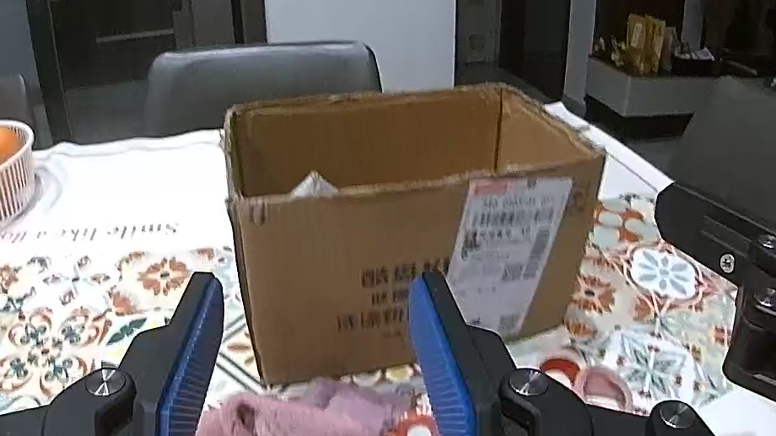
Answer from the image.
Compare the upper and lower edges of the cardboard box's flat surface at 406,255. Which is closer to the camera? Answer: Upper
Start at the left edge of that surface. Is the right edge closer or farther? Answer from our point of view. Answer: Farther
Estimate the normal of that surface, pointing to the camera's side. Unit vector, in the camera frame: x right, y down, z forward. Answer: (0.28, 0.53, -0.80)
